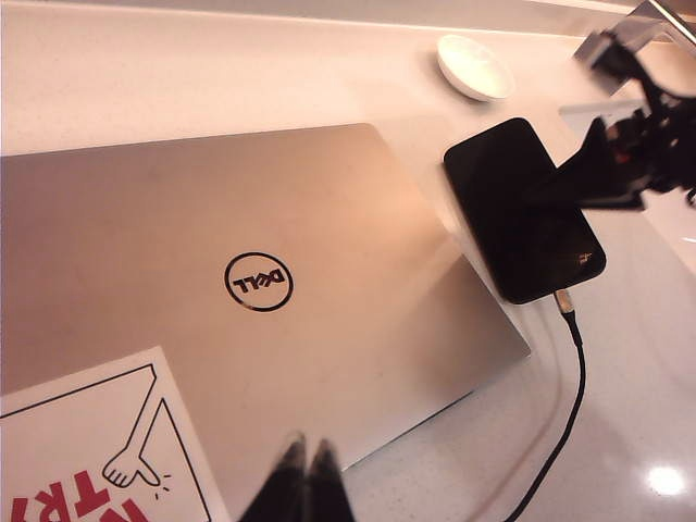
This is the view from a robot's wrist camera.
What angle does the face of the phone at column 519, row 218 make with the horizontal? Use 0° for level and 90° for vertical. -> 59 degrees
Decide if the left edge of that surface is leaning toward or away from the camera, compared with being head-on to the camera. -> away from the camera
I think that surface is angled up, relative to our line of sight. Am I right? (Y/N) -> Y
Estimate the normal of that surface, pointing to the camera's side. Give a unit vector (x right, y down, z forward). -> x=-0.56, y=-0.29, z=-0.77
